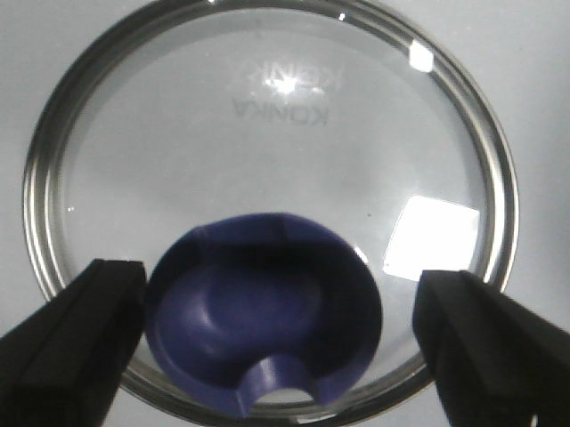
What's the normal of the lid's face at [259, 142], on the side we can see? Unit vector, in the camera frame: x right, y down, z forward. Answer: (-0.03, 0.33, -0.94)
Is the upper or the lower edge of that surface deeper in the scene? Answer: lower
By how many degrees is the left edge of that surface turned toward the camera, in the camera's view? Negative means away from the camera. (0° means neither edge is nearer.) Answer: -5
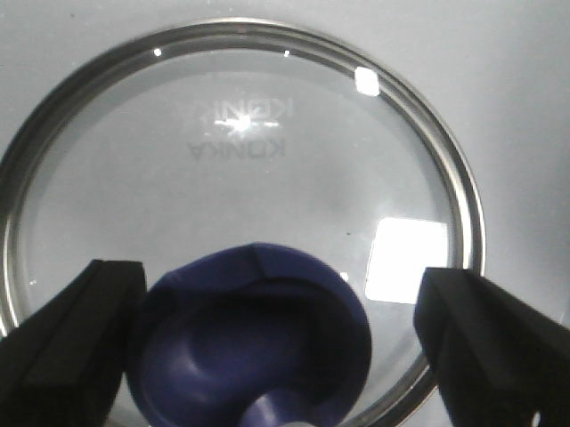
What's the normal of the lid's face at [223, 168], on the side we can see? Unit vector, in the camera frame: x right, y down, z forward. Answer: (0.08, 0.24, -0.97)
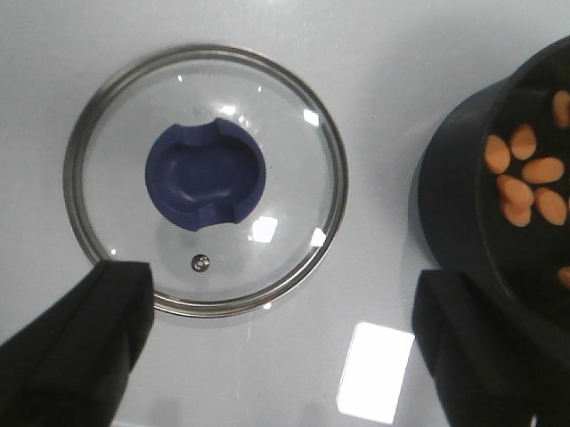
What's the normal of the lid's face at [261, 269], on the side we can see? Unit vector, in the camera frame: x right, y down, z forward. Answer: (0.09, 0.00, -1.00)
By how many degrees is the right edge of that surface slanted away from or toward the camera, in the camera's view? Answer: 2 deg away
